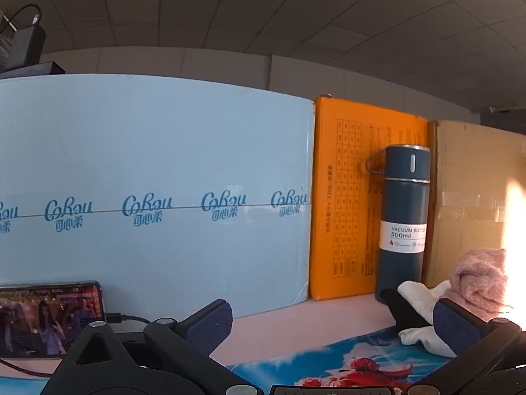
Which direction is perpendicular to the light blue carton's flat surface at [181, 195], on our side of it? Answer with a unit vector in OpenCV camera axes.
[0.47, 0.03, -0.88]
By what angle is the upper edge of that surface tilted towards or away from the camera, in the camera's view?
towards by 1°
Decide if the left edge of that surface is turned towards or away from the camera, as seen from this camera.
towards
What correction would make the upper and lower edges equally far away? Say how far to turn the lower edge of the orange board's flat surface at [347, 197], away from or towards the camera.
turn it towards the camera by 3°
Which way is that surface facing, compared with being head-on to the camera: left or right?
right
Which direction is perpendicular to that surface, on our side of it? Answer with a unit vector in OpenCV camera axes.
[0.22, 0.03, -0.97]
